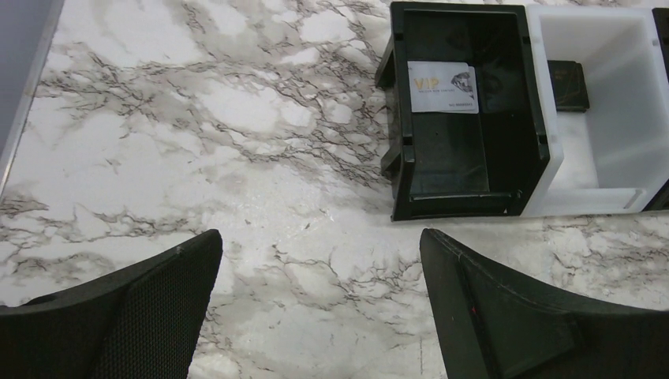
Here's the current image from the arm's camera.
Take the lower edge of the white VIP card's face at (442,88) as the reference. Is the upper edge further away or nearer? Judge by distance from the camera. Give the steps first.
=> Normal (right, down, forward): [0.09, -0.17, -0.98]
Result: further away
